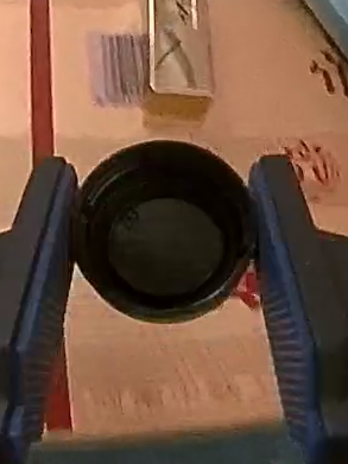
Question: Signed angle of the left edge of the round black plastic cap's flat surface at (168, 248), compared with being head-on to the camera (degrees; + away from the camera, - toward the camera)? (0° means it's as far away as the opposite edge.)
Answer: 0

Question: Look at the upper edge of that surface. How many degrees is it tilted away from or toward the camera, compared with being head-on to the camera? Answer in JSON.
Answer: {"direction": "away", "degrees": 3}

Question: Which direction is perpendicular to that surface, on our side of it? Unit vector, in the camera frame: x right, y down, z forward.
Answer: (0.01, -0.07, -1.00)

